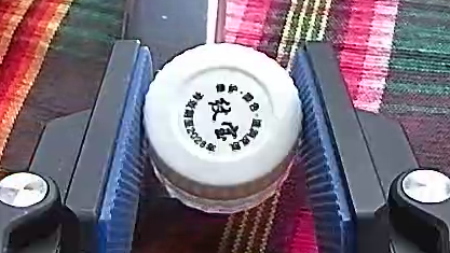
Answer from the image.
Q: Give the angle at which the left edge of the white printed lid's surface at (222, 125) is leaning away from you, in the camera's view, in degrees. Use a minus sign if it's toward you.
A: 5
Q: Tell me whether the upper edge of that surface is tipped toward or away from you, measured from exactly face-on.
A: away from me
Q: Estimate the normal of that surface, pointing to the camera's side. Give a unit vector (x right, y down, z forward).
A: x=-0.08, y=-0.28, z=-0.96
